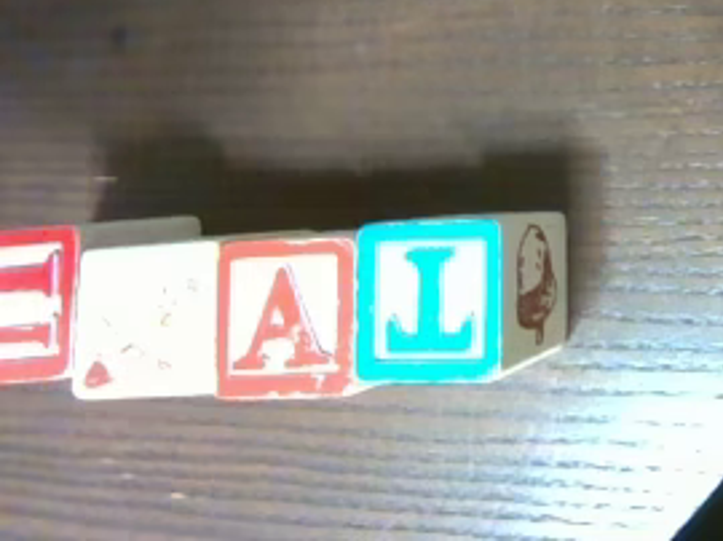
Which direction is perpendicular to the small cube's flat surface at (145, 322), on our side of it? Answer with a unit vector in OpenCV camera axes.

[-0.58, 0.08, -0.81]

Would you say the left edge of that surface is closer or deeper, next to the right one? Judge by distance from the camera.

deeper

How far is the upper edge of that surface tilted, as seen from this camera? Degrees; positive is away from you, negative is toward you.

-8

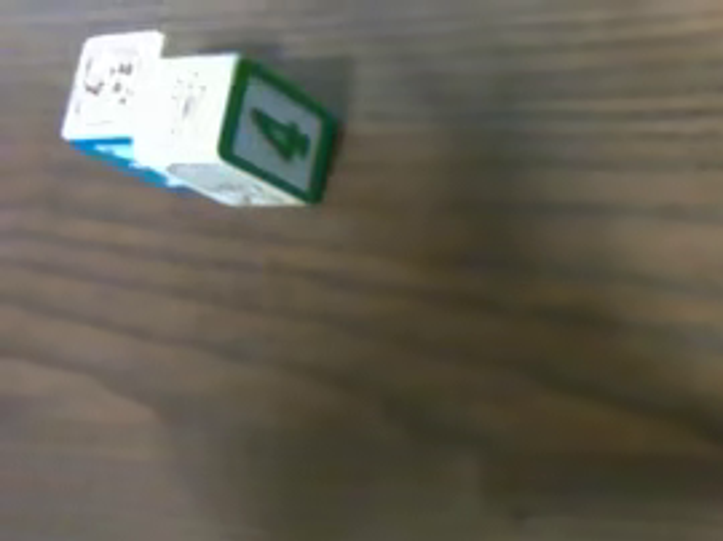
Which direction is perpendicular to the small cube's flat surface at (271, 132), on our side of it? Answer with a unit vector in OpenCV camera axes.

[0.69, -0.02, -0.73]

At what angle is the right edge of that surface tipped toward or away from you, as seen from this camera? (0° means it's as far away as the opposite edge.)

40 degrees away

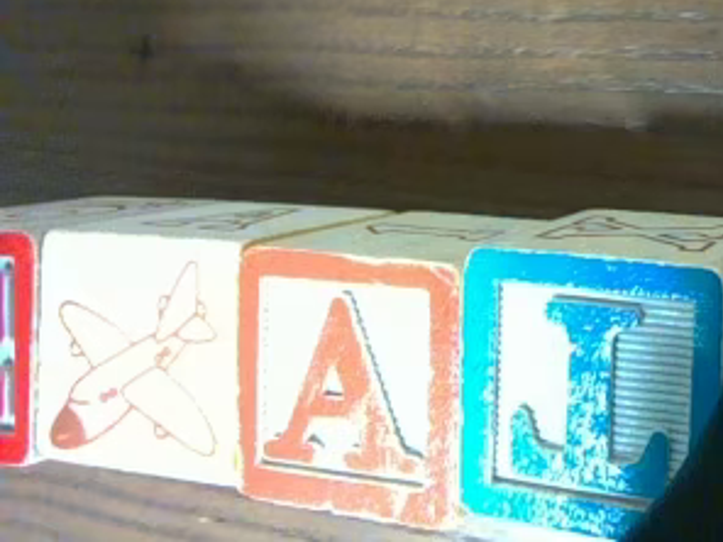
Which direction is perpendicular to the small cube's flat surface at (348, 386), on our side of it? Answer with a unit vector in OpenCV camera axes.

[-0.62, 0.17, -0.77]

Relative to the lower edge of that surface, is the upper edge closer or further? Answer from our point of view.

closer

